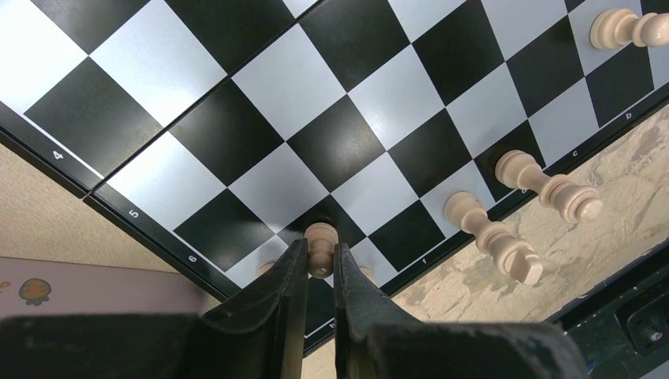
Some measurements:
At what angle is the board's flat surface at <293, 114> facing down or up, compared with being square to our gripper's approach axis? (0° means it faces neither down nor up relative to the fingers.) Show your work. Normal (right, down, forward): (0.20, 0.43, -0.88)
Fingers: (0.01, -0.74, 0.67)
Result: up by 22 degrees
